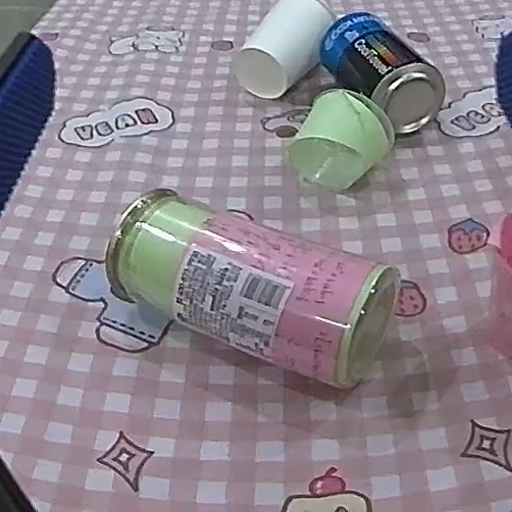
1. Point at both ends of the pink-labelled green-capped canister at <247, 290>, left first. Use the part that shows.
<115, 228> and <384, 339>
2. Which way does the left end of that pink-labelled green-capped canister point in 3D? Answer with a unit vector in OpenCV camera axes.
[-0.84, -0.35, 0.40]
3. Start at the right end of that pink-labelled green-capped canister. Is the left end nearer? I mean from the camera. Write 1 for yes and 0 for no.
0
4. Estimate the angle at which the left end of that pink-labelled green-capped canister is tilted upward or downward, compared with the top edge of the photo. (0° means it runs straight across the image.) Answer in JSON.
{"direction": "up", "degrees": 23}
